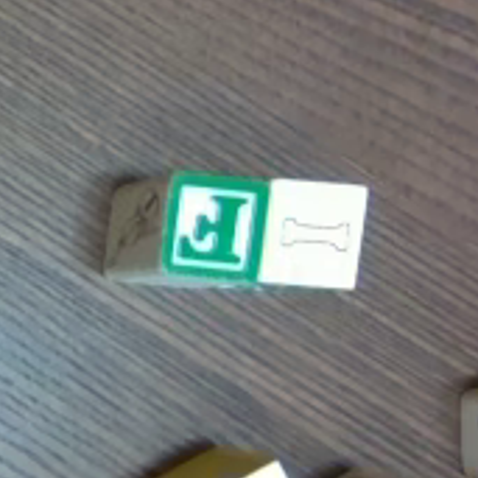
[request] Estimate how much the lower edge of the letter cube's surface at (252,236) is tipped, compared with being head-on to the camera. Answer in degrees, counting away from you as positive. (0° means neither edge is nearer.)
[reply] -6
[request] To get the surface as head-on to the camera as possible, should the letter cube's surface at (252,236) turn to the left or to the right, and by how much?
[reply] Turn it left by 36°.
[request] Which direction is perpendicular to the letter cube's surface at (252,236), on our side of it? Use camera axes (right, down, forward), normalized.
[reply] [0.57, -0.08, -0.82]
